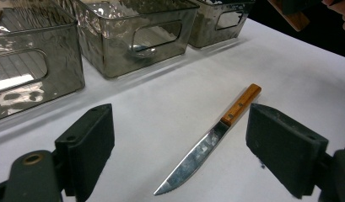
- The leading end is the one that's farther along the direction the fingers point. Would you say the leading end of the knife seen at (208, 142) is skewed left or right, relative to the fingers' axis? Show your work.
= Ends: upper (257, 85); lower (158, 198)
Axis, lower to upper (right, down, forward): (0.65, -0.49, 0.58)
Fingers: (-0.03, -0.30, 0.95)
Result: Right.
